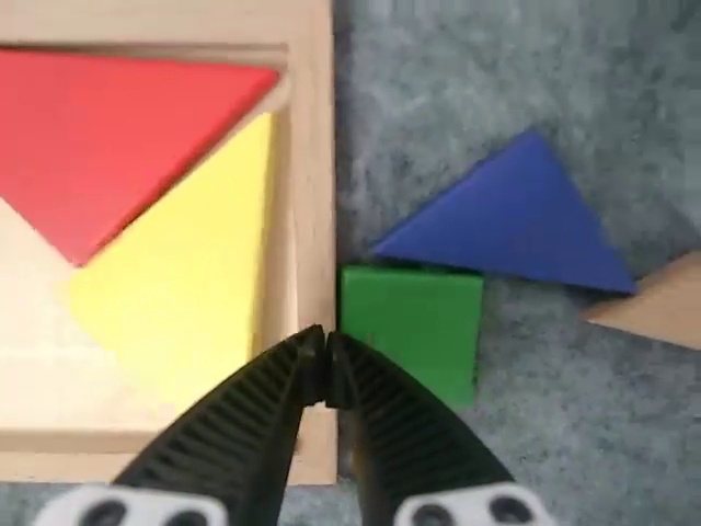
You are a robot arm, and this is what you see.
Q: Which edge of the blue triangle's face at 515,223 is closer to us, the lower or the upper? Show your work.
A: Normal (right, down, forward): [-0.04, 0.23, -0.97]
Result: the upper edge
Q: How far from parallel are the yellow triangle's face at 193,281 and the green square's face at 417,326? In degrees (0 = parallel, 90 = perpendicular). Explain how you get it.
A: Normal (right, down, forward): [-0.07, 0.22, -0.97]
Other normal: [-0.05, 0.23, -0.97]
Result: 1°
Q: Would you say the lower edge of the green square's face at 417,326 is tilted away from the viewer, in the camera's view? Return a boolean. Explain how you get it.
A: Normal (right, down, forward): [-0.05, 0.23, -0.97]
Result: true
